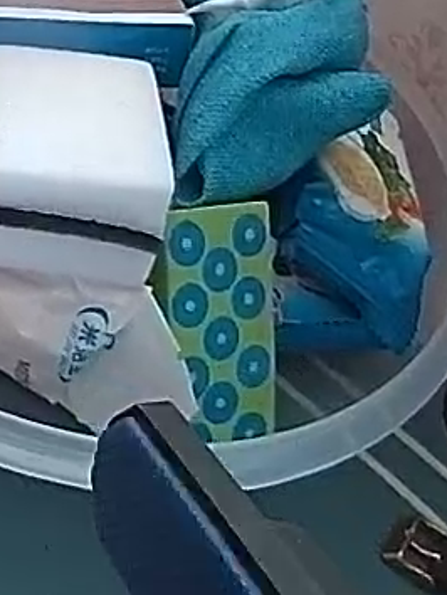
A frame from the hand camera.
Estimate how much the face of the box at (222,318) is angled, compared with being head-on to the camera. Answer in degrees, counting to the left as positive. -30
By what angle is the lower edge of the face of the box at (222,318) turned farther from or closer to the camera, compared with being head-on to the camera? farther by 5 degrees
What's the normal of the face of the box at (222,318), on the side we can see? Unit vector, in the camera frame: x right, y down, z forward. x=0.50, y=0.06, z=-0.86
